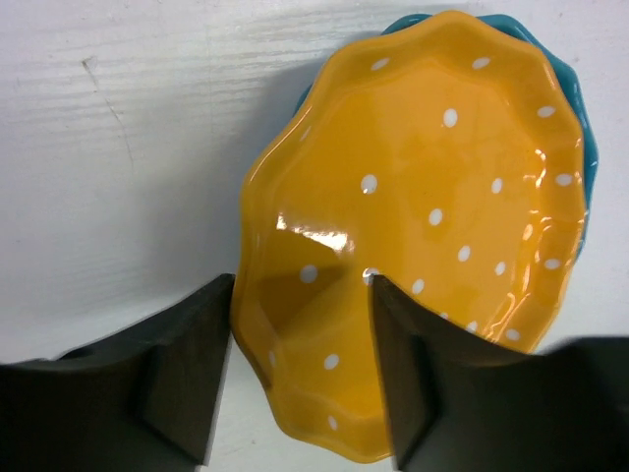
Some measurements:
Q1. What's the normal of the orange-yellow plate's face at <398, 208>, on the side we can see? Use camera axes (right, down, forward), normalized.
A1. (0.41, 0.25, -0.88)

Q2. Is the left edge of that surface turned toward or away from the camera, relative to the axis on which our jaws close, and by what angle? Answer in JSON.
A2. {"direction": "toward", "degrees": 25}

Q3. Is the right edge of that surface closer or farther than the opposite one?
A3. farther

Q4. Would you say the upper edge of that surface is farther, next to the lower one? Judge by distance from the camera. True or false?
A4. false

